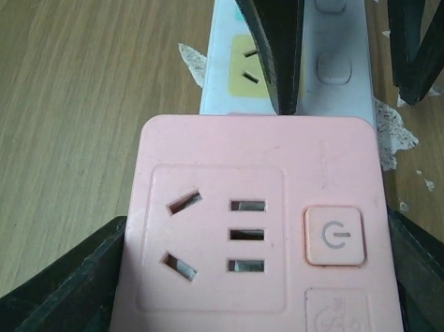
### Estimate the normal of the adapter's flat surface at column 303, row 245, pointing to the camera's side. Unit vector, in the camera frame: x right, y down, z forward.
[-0.07, -0.29, -0.95]

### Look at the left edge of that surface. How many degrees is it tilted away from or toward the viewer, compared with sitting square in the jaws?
1 degree toward the viewer

